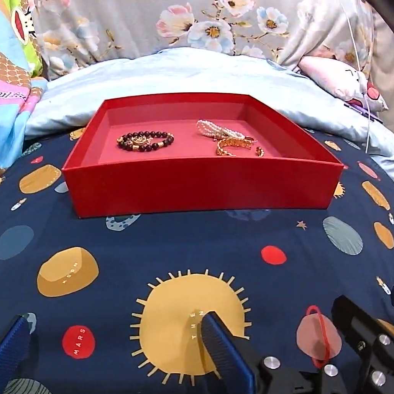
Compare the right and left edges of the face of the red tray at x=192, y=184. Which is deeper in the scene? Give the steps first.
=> Normal (right, down, forward): x=0.15, y=0.61, z=-0.78
Result: right
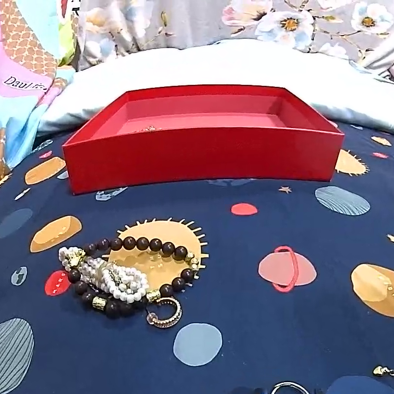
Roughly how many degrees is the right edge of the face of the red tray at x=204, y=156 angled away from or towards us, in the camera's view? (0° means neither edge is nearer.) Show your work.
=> Normal (right, down, forward): x=0.01, y=0.53, z=-0.85
Result: away by 1°
